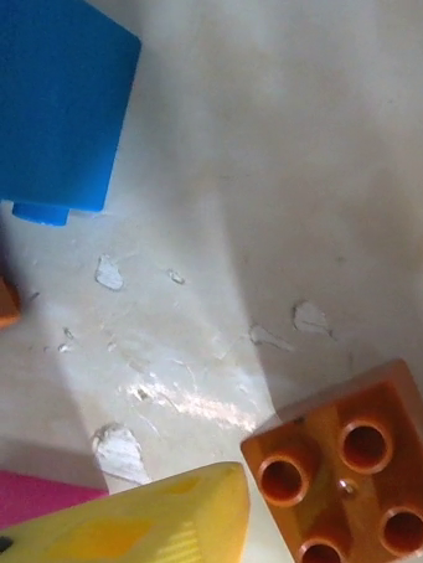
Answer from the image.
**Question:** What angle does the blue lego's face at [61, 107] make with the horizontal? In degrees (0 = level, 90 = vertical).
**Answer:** 87°

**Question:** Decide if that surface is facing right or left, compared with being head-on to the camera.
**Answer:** right

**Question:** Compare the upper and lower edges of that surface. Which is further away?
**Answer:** lower

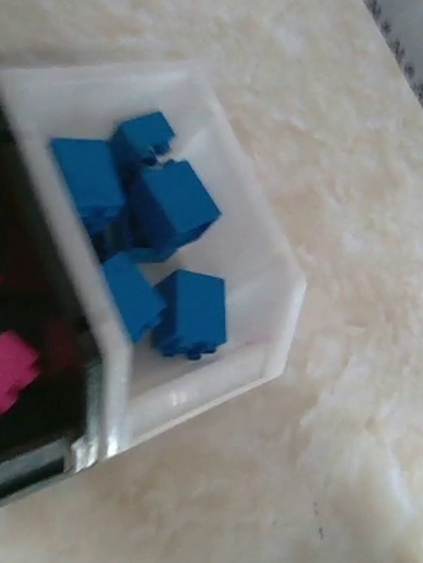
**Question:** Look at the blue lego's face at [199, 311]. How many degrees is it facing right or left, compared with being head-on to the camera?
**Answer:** 33° right

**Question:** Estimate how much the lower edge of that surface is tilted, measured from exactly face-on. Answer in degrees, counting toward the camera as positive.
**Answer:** 19

